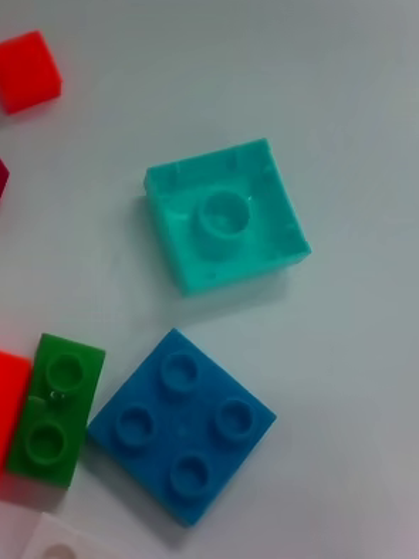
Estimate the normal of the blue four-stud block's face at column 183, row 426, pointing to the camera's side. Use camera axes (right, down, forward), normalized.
x=0.16, y=-0.28, z=-0.95
